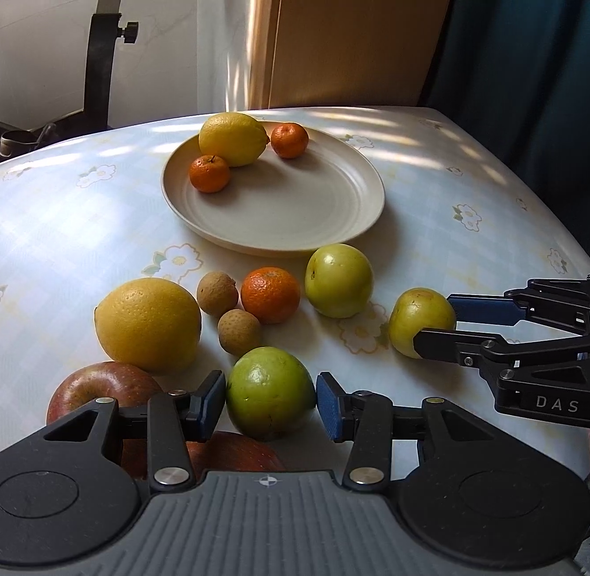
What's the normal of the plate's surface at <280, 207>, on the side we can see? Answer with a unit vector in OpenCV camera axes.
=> x=0.14, y=-0.57, z=-0.81
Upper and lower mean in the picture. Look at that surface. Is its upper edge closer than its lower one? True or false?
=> False
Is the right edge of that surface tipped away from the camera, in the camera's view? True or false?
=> True
